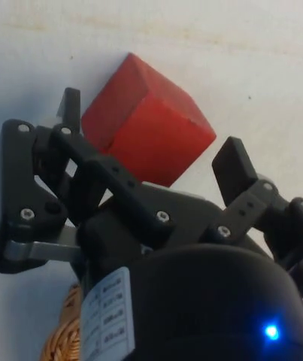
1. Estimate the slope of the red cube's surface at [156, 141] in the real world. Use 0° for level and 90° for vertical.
1°
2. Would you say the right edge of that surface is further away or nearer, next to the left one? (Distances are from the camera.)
further away
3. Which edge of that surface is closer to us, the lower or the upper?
upper
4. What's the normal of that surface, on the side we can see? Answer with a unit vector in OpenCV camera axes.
(0.23, 0.60, -0.77)
